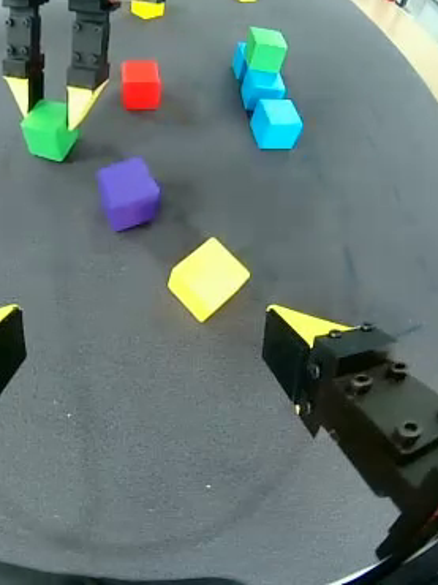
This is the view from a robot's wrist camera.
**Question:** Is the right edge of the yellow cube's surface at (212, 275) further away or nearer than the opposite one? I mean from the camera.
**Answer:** Further away.

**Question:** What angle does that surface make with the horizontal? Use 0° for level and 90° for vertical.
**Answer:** 1°.

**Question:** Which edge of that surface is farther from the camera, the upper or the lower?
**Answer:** Upper.

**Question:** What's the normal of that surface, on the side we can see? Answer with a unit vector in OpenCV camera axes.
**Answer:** [0.21, -0.29, -0.93]

